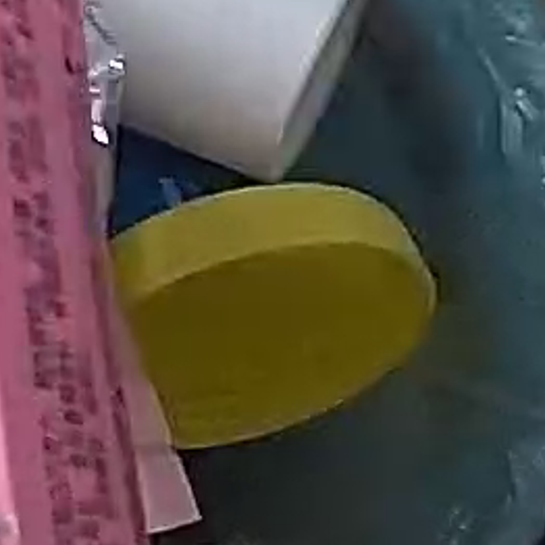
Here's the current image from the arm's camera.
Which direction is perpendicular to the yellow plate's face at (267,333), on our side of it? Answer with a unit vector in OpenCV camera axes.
(0.17, 0.78, -0.60)

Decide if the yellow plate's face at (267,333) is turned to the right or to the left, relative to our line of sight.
to the right

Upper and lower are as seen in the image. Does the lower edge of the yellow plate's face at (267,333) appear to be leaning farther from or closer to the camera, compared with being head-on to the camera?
farther from the camera

